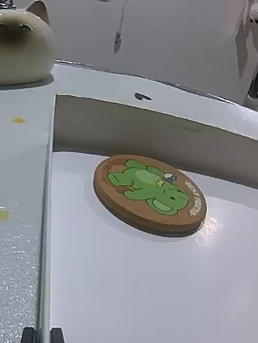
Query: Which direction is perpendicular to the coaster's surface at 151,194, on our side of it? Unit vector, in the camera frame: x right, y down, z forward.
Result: [0.27, -0.83, -0.49]
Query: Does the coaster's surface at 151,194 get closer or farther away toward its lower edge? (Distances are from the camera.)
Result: closer
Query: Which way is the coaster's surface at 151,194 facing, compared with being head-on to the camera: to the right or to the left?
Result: right
